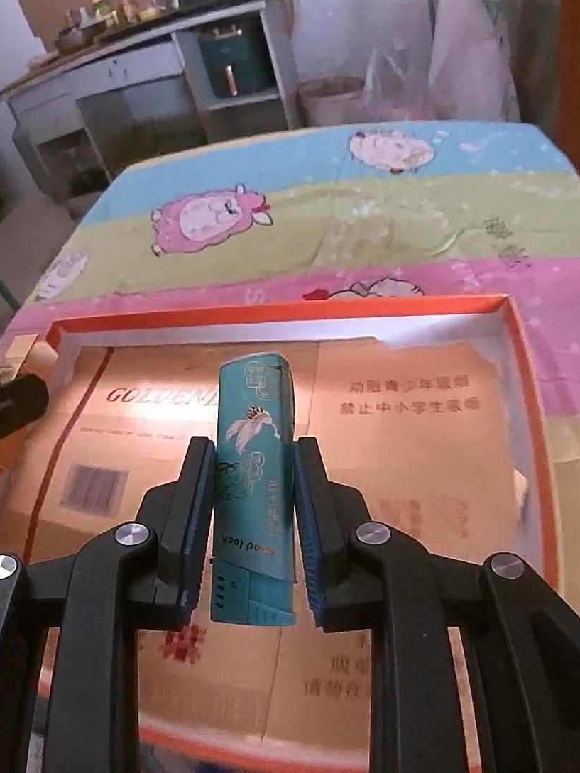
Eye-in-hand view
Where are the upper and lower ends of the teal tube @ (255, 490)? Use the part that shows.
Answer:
(258, 352) and (251, 625)
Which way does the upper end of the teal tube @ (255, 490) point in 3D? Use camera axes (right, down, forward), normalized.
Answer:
x=-0.02, y=-0.85, z=0.53
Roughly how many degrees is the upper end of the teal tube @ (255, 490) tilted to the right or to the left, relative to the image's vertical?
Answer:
right by 1 degree
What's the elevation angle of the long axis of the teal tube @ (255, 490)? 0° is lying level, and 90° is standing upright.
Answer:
3 degrees
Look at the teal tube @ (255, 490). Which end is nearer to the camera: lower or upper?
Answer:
lower
